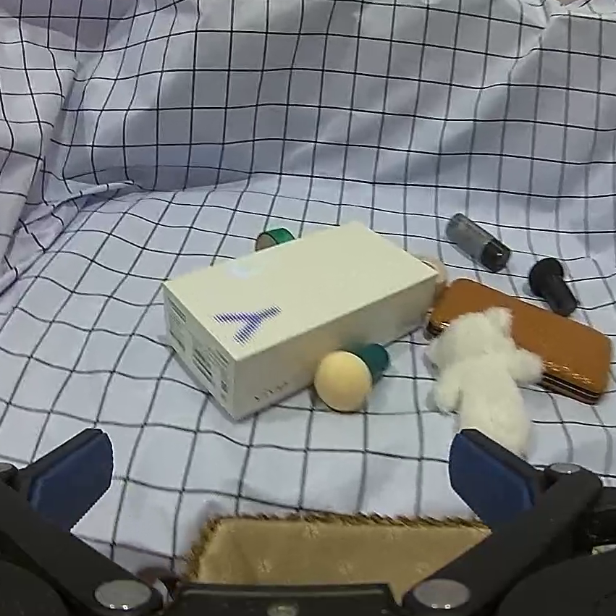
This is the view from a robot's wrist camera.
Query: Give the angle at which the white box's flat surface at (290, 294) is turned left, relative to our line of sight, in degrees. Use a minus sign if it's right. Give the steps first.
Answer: Normal (right, down, forward): x=0.11, y=-0.79, z=-0.60
Result: -9
